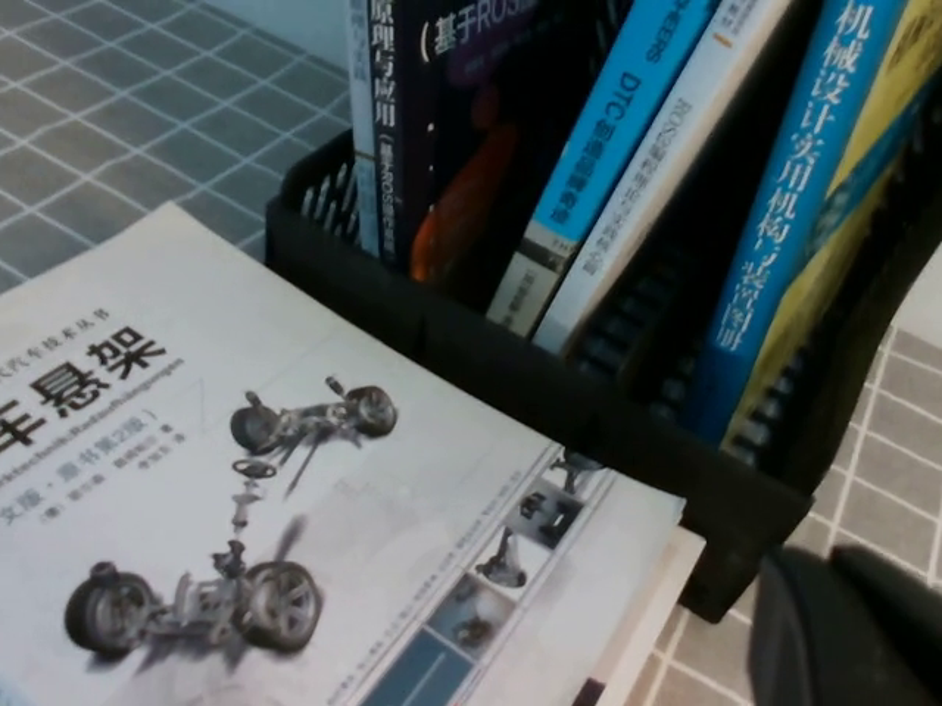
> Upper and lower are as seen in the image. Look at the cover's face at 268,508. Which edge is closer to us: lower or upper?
The lower edge.
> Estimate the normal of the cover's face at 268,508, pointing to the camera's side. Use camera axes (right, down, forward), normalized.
(0.19, -0.69, -0.69)
